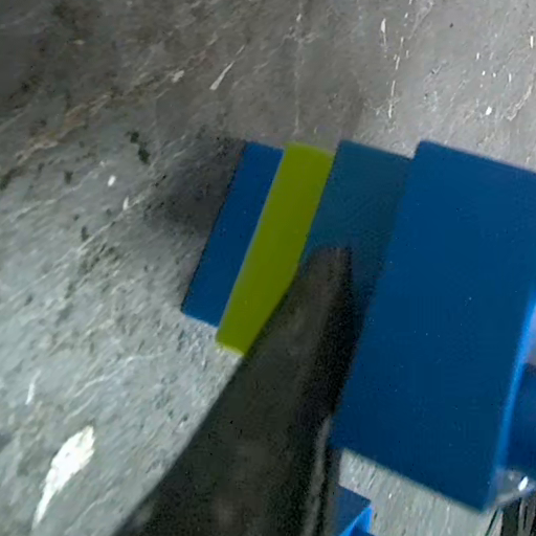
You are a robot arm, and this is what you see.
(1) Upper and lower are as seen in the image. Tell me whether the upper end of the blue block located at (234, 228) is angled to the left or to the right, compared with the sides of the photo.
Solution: To the right.
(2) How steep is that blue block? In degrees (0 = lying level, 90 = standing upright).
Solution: 1°.
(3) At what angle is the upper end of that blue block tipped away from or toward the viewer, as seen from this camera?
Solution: Toward the viewer by 1°.
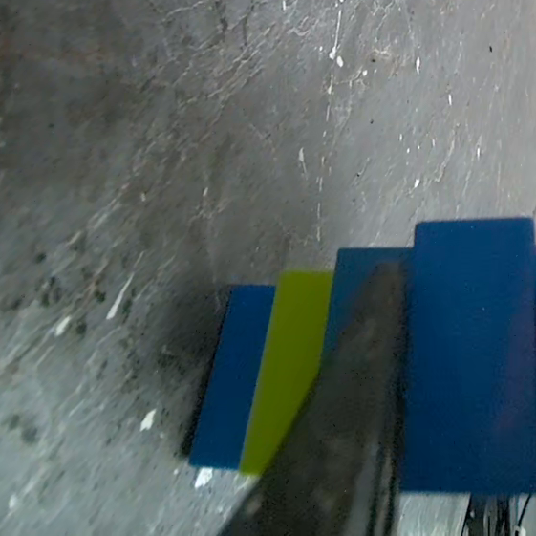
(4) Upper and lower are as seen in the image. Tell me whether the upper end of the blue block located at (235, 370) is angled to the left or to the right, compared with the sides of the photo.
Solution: To the right.
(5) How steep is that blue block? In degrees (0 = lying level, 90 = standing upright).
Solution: 1°.
